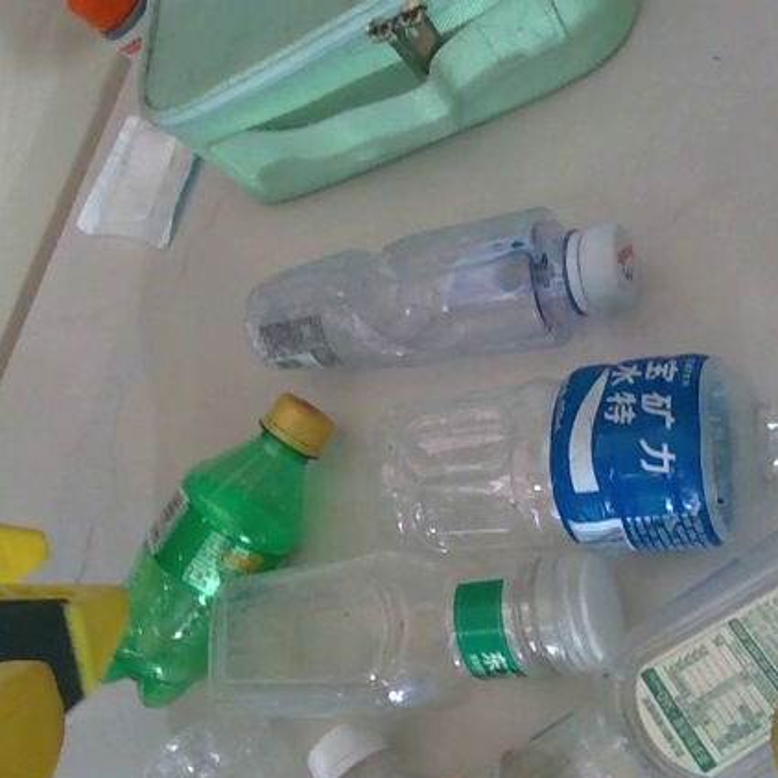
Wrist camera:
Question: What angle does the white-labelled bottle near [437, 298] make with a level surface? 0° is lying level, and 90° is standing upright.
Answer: 4°

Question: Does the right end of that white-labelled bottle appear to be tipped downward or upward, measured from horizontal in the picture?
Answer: Up

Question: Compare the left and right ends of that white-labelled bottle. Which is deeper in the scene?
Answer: Left

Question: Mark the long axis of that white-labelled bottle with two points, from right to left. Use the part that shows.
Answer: [634, 263] and [247, 332]

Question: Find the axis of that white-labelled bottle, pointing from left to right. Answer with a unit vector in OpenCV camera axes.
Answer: x=0.86, y=-0.10, z=-0.50

